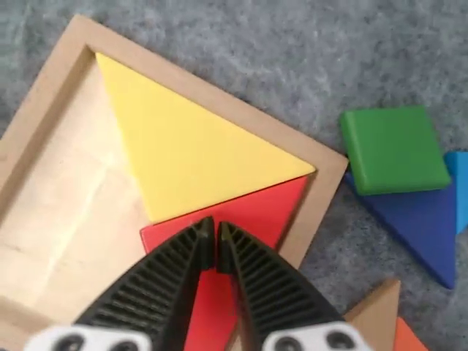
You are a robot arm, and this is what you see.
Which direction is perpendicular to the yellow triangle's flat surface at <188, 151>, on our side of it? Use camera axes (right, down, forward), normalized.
[0.07, -0.04, -1.00]
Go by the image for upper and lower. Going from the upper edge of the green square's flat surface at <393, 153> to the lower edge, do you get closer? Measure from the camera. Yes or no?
Yes.
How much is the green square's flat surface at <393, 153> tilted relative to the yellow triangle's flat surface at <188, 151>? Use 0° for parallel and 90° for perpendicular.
16 deg.
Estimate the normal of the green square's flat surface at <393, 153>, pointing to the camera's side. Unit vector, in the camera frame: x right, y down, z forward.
[0.05, -0.32, -0.95]
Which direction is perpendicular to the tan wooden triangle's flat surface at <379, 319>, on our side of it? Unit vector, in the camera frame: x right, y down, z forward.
[0.05, 0.01, -1.00]
